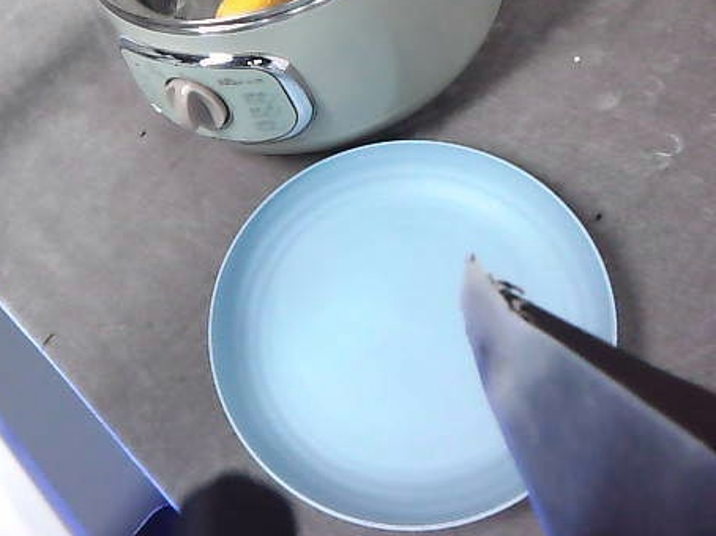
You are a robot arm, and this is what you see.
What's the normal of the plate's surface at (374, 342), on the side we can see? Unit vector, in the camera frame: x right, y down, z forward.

(-0.20, -0.40, -0.89)

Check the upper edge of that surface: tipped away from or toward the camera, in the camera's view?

away

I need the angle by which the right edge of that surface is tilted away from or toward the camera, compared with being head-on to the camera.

toward by 11°

